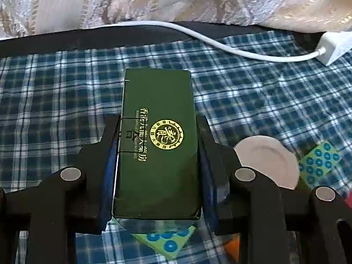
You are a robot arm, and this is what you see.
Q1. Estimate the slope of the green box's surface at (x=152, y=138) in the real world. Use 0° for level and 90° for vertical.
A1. 10 deg

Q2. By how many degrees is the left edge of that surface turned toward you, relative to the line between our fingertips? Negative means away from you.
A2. -2

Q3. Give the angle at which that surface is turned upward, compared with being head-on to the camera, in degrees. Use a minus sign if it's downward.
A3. 24

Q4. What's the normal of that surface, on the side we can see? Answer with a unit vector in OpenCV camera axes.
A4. x=0.03, y=-0.43, z=-0.90

